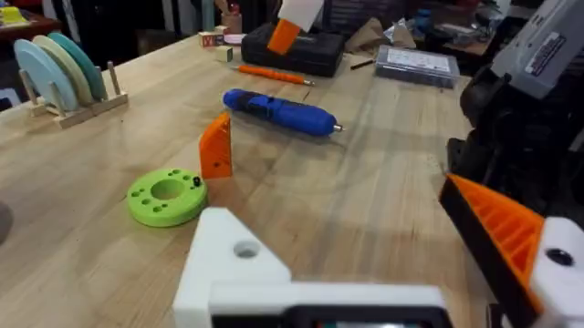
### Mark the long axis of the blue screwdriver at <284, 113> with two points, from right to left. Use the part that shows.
<342, 130> and <224, 95>

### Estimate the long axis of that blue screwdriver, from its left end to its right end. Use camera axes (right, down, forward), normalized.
x=0.88, y=0.32, z=-0.36

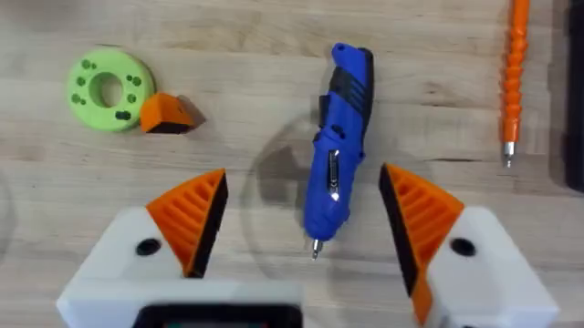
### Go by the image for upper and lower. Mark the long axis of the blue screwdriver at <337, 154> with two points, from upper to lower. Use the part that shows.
<359, 45> and <315, 259>

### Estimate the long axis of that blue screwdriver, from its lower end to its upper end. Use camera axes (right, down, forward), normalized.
x=0.20, y=-0.98, z=-0.04

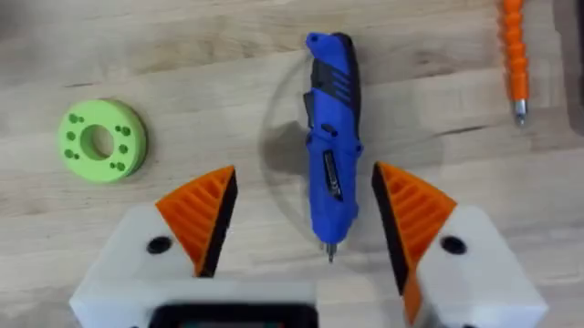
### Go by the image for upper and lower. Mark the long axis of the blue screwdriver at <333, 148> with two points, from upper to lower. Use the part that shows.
<335, 32> and <331, 262>

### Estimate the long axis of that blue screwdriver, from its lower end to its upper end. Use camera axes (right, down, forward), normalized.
x=0.00, y=-0.99, z=-0.13

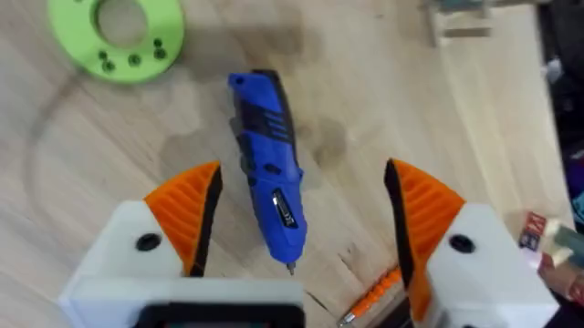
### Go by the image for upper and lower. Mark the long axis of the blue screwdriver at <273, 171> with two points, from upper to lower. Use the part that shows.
<255, 70> and <291, 274>

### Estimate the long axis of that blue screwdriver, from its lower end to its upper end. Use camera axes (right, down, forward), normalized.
x=-0.12, y=-0.85, z=-0.51

